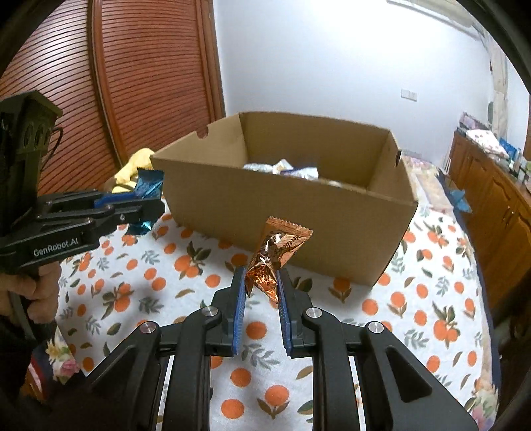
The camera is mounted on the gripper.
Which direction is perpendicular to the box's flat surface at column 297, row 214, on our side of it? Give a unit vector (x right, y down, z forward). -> [-0.42, 0.64, -0.64]
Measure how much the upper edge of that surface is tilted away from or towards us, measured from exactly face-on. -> 42° towards
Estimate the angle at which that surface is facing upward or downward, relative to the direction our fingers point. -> 32° down
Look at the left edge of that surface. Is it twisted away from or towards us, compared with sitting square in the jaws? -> Away
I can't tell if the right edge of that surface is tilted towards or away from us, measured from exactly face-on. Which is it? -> Towards
